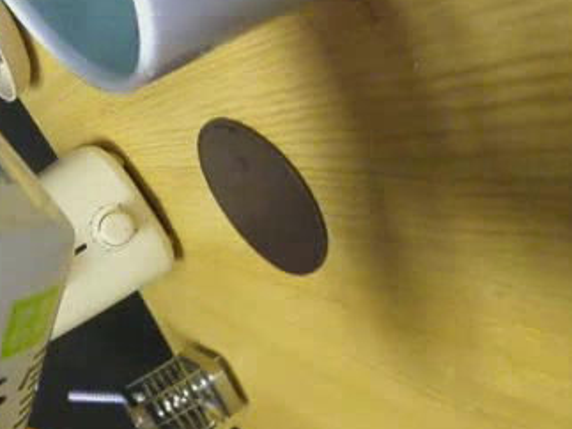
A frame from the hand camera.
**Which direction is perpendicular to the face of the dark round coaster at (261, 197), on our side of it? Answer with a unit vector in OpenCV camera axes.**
(-0.70, 0.53, -0.48)

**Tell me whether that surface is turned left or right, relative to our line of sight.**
Left

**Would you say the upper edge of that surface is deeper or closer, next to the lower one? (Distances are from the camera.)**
Closer

